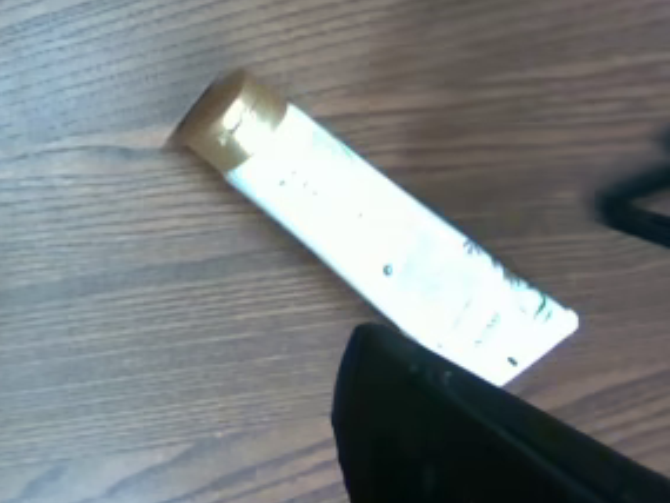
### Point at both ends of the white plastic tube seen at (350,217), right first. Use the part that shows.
(534,366) and (203,96)

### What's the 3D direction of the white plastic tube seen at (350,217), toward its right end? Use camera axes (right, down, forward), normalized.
x=0.69, y=0.62, z=0.39

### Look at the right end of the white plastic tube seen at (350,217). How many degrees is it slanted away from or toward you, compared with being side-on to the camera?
23 degrees away

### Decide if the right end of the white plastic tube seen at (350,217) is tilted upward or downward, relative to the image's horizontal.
down

